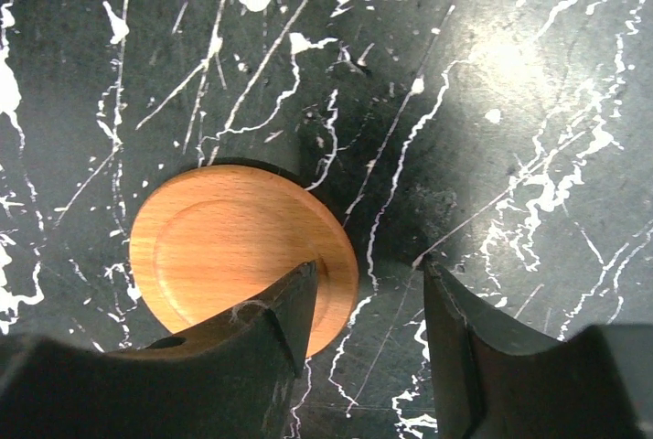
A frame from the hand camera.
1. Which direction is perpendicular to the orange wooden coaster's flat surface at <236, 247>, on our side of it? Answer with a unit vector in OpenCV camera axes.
[-0.17, 0.42, -0.89]
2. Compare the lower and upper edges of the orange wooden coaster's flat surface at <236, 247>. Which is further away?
lower
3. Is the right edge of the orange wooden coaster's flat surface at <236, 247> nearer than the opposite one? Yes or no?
yes
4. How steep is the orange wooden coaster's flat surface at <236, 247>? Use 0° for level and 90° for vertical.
1°
